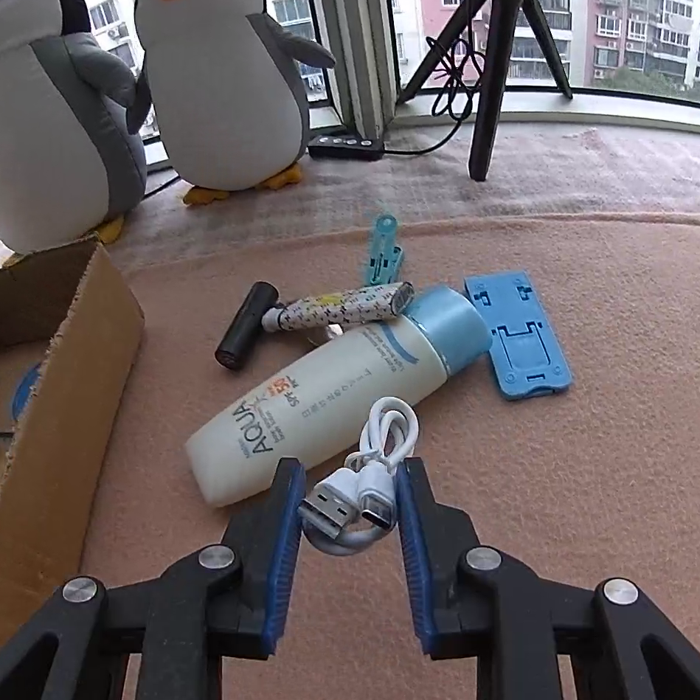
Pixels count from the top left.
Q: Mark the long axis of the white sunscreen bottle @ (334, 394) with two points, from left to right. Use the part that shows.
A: (192, 477) and (475, 307)
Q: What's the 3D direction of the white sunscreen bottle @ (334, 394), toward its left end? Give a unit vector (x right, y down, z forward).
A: x=-0.85, y=0.50, z=-0.19
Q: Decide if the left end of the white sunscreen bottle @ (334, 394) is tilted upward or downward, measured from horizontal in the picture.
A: Down.
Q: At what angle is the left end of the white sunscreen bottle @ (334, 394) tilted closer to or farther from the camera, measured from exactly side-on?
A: Closer by 7°.
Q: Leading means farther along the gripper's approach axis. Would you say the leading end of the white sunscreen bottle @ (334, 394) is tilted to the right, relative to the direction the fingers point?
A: Yes.
